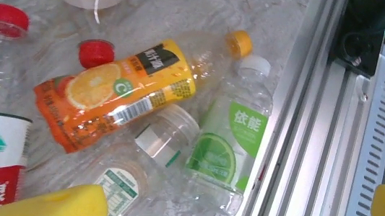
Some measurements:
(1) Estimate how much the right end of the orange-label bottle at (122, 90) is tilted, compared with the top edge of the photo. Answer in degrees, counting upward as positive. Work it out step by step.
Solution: Ends: right (187, 62); left (46, 124)
Result: 24
